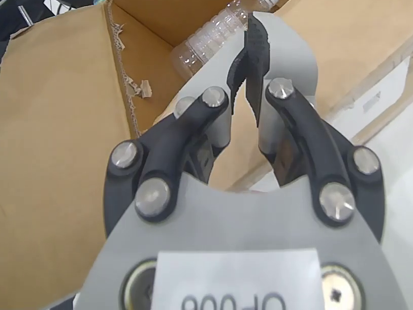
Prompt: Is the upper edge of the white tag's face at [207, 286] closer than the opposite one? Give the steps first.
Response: Normal (right, down, forward): x=-0.05, y=-0.51, z=-0.86
Result: no

